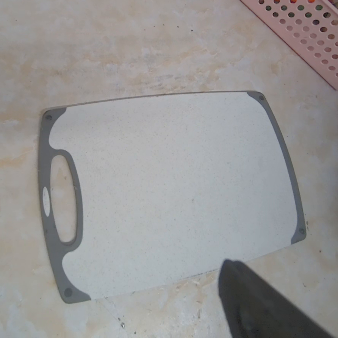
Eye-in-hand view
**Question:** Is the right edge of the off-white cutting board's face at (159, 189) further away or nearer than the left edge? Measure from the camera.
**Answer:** further away

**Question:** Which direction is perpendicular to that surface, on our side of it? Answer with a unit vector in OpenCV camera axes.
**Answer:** [0.49, -0.11, -0.87]

